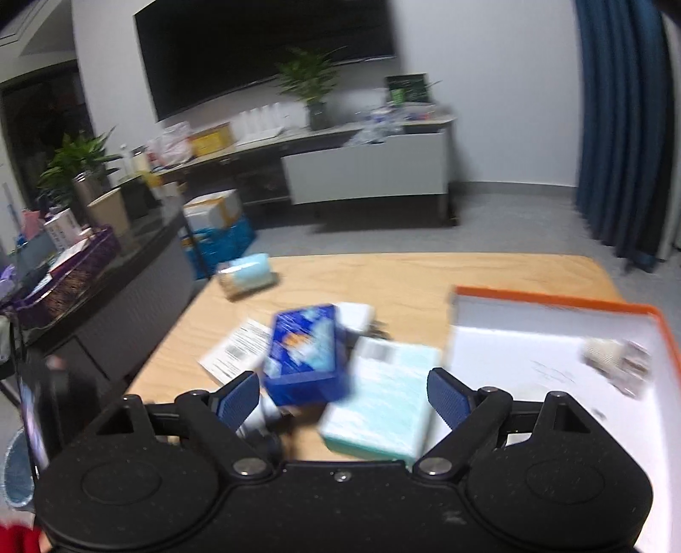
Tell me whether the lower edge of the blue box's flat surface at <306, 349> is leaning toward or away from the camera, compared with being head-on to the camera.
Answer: toward
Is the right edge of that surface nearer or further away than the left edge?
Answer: nearer
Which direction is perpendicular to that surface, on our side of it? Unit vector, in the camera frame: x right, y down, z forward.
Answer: [-0.16, -0.86, -0.48]
